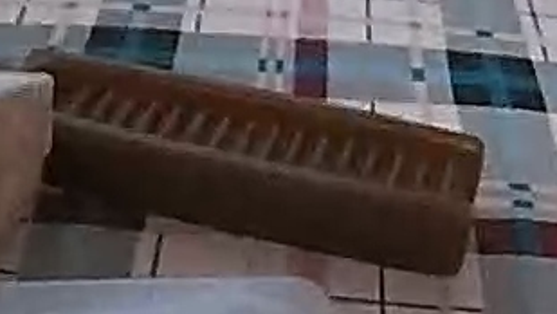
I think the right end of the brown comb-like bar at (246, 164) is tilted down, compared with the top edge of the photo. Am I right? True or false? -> True
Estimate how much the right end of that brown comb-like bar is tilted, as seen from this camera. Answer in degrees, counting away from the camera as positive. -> -14
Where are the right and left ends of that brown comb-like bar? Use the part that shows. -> (476, 220) and (14, 115)
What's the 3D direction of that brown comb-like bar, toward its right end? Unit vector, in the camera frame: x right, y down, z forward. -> (0.96, 0.21, -0.20)
